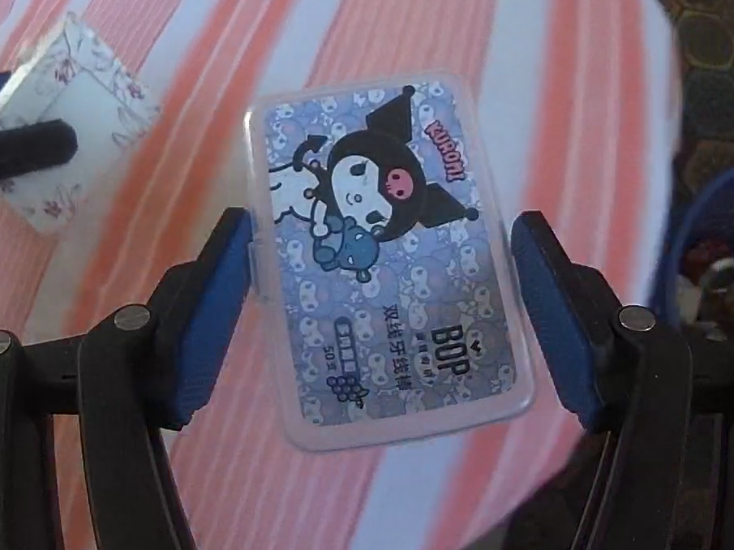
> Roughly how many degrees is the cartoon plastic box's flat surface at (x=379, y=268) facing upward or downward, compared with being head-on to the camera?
upward by 4°
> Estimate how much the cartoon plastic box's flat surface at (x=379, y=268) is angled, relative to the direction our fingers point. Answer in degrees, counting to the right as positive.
-3
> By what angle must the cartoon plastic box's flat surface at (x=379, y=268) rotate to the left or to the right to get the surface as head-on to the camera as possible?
turn it to the right by 2°
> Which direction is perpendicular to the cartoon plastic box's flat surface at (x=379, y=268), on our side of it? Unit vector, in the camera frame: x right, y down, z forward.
x=-0.06, y=-0.05, z=-1.00
